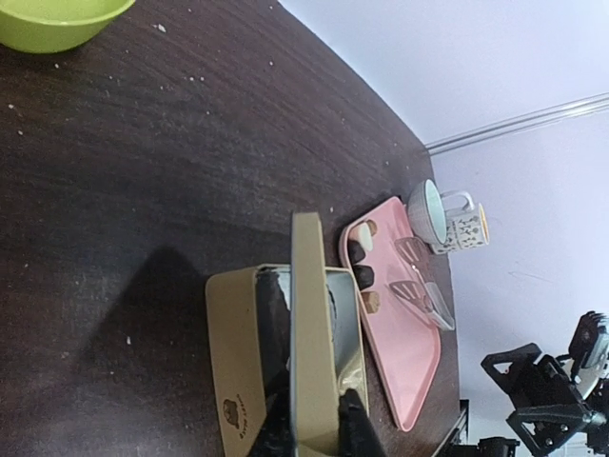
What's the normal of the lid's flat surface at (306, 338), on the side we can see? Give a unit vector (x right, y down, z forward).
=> [0.06, -0.77, -0.64]
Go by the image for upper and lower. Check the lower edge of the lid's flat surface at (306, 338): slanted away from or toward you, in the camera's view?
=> Toward.
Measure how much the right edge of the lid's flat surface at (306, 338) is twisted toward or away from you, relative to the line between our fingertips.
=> 5° away.
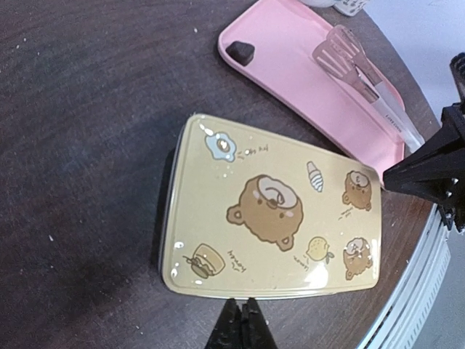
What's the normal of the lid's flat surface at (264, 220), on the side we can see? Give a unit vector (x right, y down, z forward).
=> [0.36, -0.26, -0.90]
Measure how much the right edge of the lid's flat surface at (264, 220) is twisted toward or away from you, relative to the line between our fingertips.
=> 23° away.
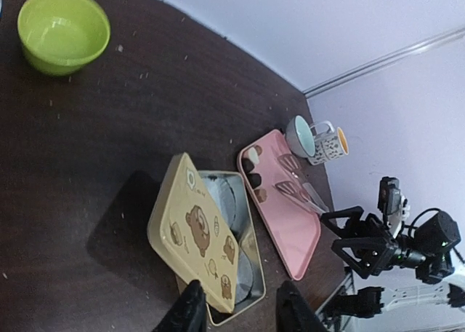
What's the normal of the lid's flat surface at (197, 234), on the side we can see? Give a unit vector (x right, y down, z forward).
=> [0.95, -0.22, -0.24]
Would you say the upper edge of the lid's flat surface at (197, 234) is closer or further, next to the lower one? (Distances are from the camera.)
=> Further.
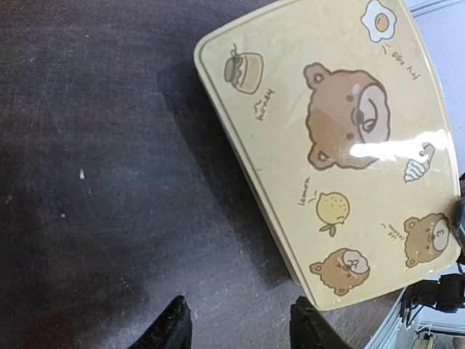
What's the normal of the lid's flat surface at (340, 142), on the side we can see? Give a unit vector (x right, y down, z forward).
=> [-0.24, 0.27, -0.93]
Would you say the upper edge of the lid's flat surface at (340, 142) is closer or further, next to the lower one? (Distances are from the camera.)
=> Closer.
